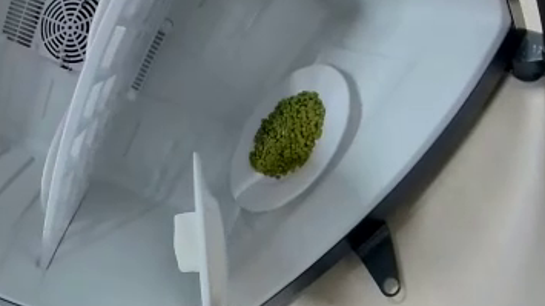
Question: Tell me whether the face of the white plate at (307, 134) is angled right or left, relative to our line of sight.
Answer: Left

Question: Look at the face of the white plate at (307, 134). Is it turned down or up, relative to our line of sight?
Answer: Up

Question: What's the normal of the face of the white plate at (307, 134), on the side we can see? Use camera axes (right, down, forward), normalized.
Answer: (-0.70, -0.42, -0.57)

